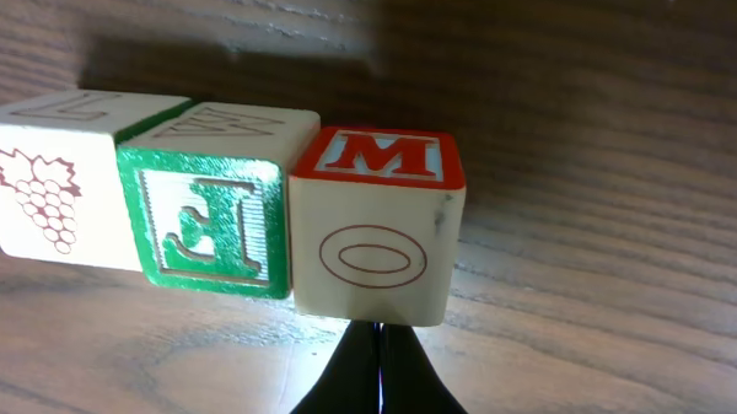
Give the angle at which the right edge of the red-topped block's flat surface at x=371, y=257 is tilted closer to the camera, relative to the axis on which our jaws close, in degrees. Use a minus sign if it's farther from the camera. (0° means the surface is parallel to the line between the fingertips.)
3

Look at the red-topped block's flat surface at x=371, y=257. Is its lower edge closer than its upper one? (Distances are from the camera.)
no

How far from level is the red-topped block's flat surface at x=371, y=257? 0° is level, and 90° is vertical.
4°

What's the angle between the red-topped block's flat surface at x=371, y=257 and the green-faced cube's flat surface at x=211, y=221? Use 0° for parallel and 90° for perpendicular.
2°

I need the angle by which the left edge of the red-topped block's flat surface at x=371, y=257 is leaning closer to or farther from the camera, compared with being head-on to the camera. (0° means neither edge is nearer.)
farther by 4°

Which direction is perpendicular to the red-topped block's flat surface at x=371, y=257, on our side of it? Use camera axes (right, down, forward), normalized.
(-0.07, 0.44, -0.90)

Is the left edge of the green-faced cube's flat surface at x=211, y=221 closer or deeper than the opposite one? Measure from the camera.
deeper

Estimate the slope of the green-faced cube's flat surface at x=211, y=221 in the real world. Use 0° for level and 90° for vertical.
3°

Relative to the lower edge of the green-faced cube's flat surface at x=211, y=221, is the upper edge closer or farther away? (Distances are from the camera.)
closer

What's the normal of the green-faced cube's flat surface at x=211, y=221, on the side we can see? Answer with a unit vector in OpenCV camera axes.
(-0.09, 0.42, -0.90)

